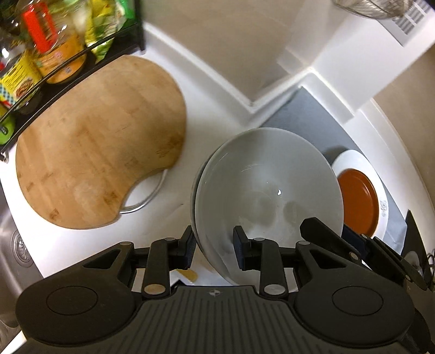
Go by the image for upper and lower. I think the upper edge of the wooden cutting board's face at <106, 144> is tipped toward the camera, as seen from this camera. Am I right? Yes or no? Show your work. Normal (right, down, forward): (0.18, -0.30, -0.94)
Result: no
